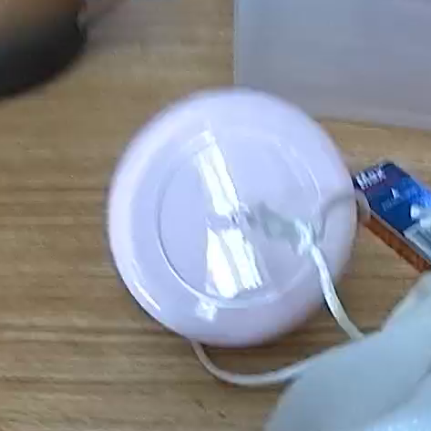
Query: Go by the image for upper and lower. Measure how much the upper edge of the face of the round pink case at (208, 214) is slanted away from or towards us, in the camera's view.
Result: 13 degrees away
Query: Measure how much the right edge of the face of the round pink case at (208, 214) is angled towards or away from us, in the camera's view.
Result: 2 degrees away
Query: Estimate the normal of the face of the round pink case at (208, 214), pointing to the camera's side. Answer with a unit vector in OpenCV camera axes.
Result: [0.05, -0.21, -0.98]
